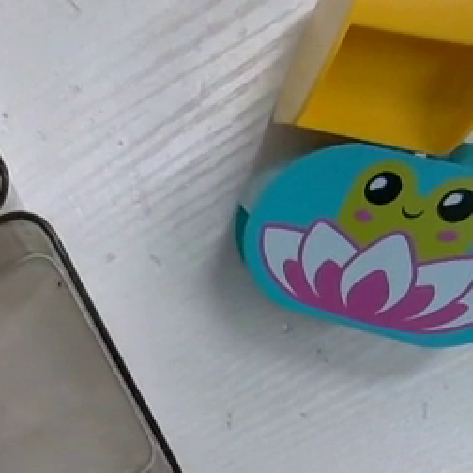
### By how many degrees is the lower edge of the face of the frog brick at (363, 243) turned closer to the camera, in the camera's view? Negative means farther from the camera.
-8

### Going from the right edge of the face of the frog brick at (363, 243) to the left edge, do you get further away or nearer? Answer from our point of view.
nearer

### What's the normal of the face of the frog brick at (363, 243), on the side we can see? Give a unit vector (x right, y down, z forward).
[0.08, 0.11, -0.99]

